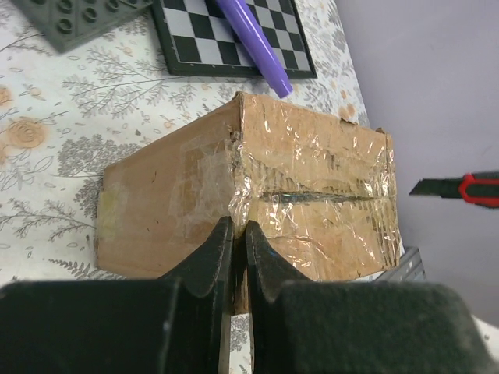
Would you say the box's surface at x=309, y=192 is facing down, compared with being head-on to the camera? No.
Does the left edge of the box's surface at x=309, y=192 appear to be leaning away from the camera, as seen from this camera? No.
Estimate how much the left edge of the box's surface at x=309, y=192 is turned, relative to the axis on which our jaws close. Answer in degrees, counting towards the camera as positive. 40
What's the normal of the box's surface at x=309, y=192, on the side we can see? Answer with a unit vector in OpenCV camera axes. (0.65, -0.14, -0.75)
